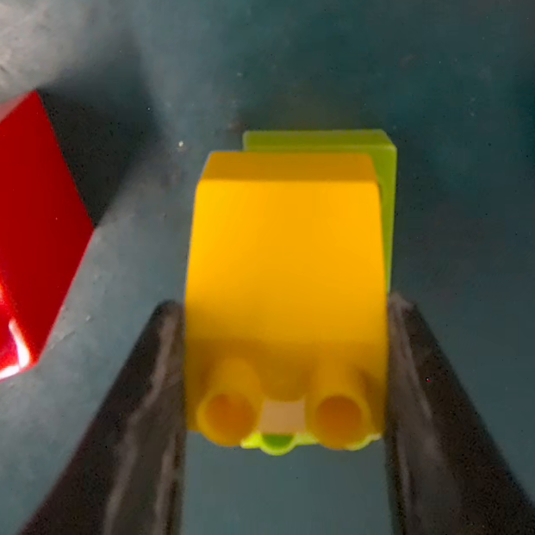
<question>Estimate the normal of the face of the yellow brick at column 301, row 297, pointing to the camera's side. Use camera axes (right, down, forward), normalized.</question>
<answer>[0.00, -0.05, -1.00]</answer>
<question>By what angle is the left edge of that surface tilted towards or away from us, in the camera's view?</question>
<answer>3 deg towards.</answer>
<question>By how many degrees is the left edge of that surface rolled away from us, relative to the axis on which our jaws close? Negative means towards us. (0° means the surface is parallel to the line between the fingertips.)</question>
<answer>1</answer>
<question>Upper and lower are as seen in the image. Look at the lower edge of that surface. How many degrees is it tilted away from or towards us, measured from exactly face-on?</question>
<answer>1 deg towards.</answer>
